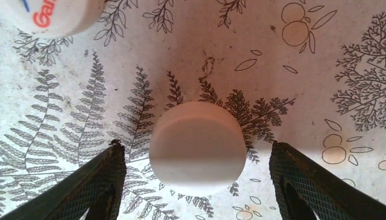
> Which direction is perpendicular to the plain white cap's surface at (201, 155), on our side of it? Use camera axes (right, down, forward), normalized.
(-0.02, 0.36, -0.93)
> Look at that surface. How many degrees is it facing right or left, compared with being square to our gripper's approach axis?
0°
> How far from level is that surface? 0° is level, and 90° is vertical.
4°
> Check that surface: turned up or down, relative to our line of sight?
down
